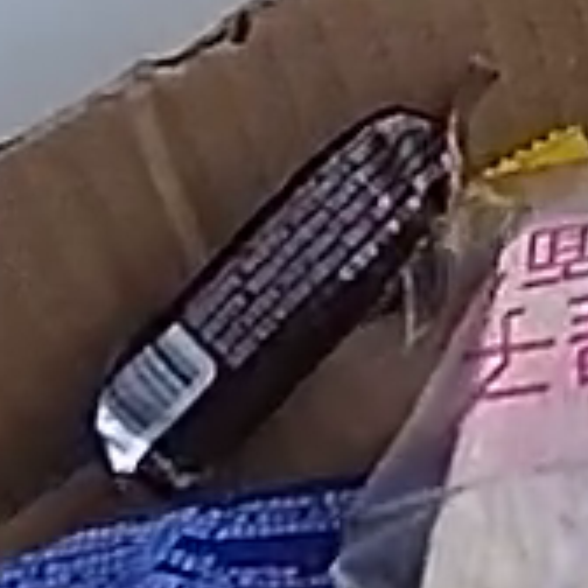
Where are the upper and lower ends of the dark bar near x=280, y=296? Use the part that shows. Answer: x=455, y=123 and x=108, y=472
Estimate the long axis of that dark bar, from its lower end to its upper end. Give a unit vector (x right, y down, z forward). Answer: (0.71, -0.70, -0.09)
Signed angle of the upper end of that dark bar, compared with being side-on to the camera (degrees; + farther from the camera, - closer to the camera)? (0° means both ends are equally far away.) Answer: -5
